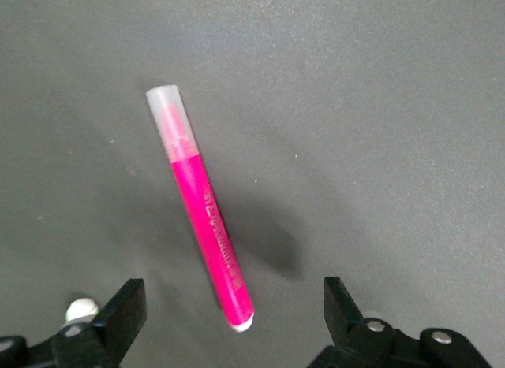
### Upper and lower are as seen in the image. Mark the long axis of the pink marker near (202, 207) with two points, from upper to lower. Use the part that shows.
(160, 86) and (245, 330)

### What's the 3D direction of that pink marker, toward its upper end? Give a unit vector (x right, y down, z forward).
[-0.30, -0.95, -0.12]

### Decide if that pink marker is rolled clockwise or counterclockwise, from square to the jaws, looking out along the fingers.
CCW

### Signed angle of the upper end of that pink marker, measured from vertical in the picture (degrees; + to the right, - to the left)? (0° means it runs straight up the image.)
-19

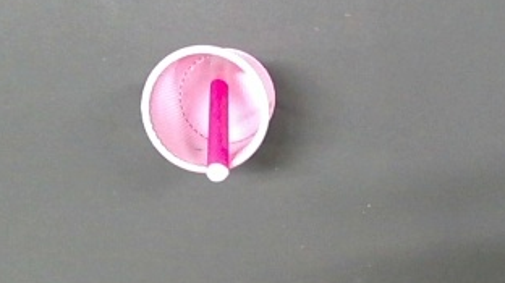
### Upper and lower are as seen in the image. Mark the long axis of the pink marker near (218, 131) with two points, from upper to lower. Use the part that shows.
(218, 79) and (218, 181)

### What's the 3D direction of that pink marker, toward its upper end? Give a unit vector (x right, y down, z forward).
[-0.03, -0.69, 0.72]

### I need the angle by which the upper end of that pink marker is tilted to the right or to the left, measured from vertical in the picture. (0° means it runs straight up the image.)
0°

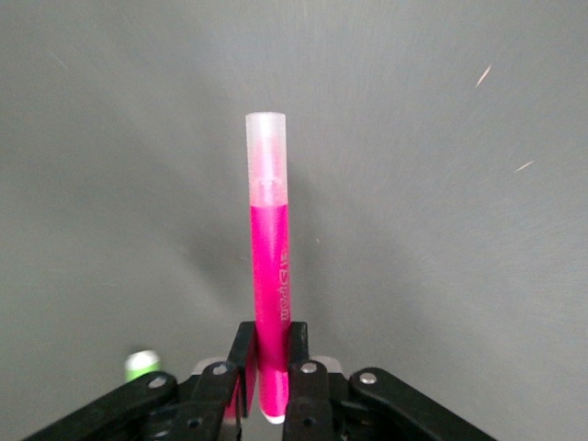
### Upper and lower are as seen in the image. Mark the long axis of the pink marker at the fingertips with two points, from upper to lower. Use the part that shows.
(266, 113) and (275, 423)

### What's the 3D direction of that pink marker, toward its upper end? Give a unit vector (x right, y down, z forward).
[-0.02, -0.99, -0.12]

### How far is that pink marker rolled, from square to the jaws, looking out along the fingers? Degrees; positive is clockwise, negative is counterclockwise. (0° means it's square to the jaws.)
0

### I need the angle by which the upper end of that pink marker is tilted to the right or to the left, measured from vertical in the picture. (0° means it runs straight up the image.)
2° left

